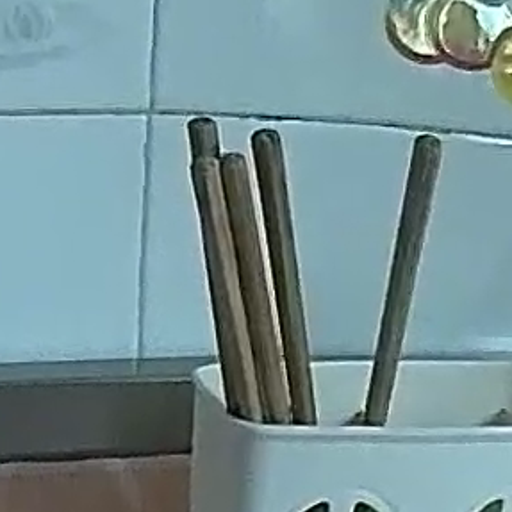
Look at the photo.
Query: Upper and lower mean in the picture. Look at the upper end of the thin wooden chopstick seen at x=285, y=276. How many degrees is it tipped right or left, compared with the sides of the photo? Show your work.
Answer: Ends: upper x=263, y=128; lower x=306, y=424
Result: Left by 8°
